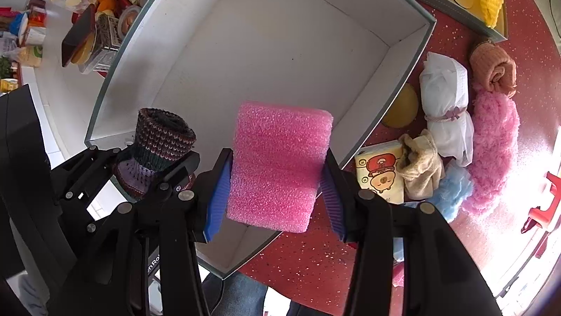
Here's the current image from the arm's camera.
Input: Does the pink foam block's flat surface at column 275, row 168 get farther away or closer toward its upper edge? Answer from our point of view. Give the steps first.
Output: Normal (right, down, forward): [-0.08, 0.27, -0.96]
Result: Closer
